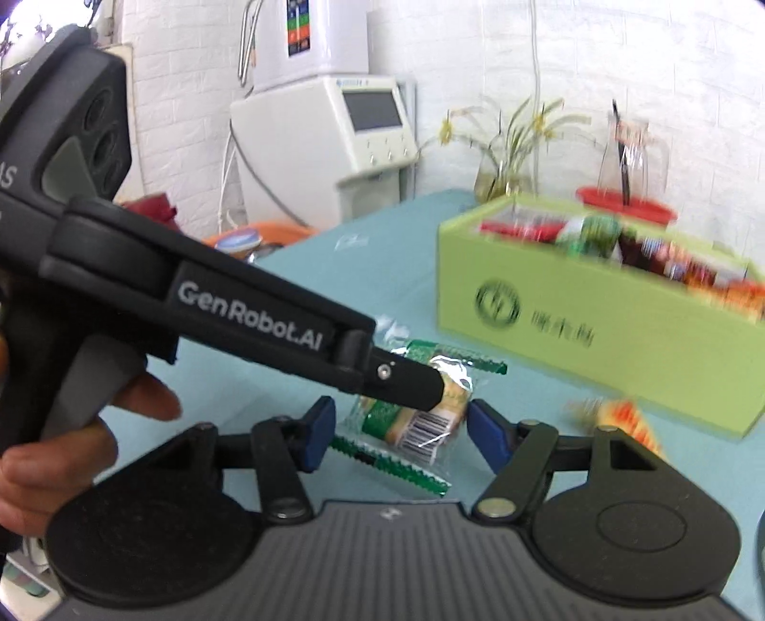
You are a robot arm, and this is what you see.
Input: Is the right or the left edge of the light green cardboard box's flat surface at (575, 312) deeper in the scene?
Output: The left edge.
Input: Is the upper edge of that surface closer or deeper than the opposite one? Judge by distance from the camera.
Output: Closer.
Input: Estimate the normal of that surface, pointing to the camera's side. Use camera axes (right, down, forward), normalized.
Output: (-0.63, 0.44, -0.64)
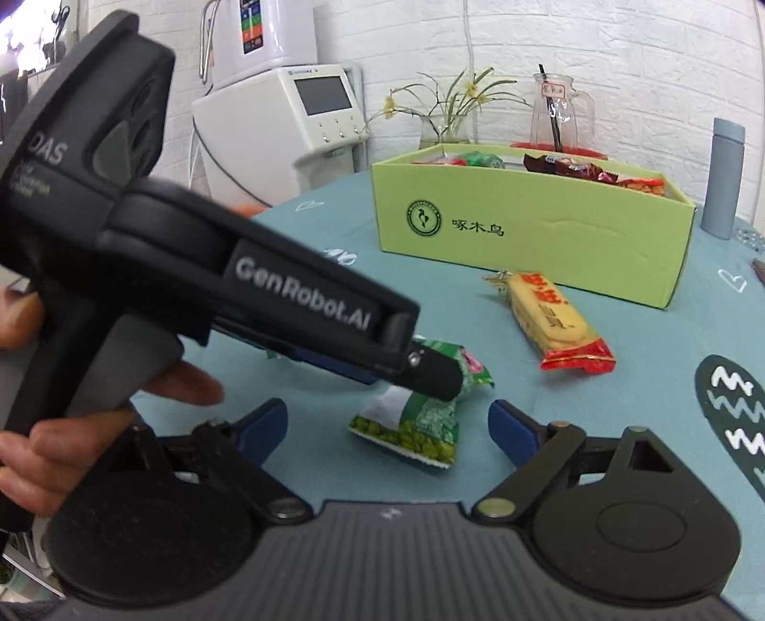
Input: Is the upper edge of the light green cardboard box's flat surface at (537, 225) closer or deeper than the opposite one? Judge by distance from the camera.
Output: Closer.
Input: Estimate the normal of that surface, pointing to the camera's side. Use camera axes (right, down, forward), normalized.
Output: (-0.54, 0.51, -0.67)
